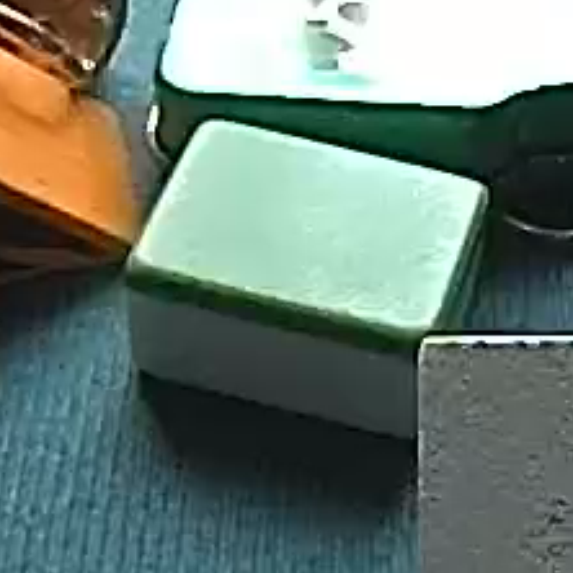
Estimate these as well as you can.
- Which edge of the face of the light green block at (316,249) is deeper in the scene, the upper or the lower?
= Upper
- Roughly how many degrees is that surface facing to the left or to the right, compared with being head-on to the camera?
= Right by 2 degrees
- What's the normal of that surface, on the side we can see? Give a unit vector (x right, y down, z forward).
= (0.01, -0.65, -0.76)
